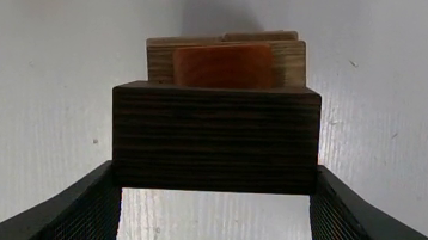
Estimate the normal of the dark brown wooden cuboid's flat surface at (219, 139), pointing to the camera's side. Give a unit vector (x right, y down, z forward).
[-0.06, 0.20, -0.98]
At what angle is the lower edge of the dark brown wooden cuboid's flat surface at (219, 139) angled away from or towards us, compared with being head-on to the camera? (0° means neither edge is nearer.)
14 degrees away
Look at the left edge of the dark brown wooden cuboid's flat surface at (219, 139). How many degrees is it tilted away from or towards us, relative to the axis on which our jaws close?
0 degrees
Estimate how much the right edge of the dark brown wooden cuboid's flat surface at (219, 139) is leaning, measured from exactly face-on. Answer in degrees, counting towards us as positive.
3
